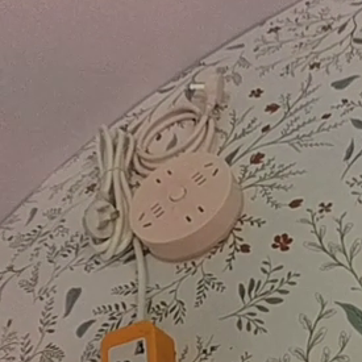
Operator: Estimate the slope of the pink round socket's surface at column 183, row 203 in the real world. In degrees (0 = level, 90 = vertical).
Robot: 1 degree
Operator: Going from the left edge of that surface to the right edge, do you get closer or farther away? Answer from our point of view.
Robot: closer
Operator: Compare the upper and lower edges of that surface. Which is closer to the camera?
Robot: the lower edge
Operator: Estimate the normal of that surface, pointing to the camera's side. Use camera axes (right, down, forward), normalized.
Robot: x=-0.43, y=-0.64, z=-0.64
